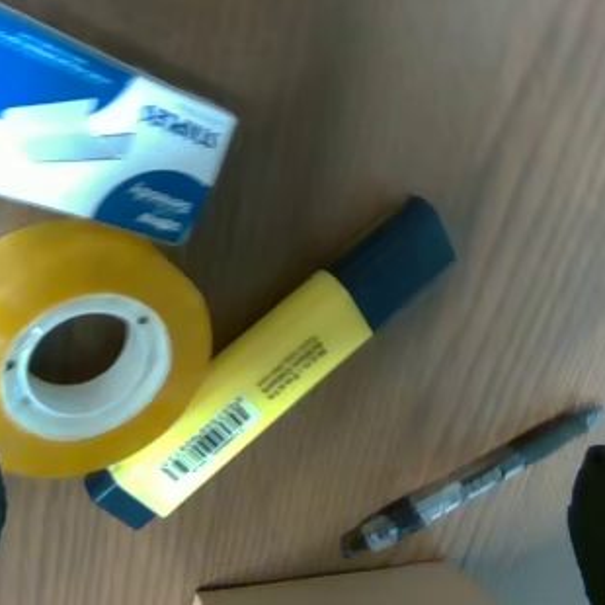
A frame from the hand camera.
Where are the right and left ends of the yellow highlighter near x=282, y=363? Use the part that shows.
x=437, y=213 and x=115, y=525
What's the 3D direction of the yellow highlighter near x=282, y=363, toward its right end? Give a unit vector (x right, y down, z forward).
(0.72, -0.69, 0.11)
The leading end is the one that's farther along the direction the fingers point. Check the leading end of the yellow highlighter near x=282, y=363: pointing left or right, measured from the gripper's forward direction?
right
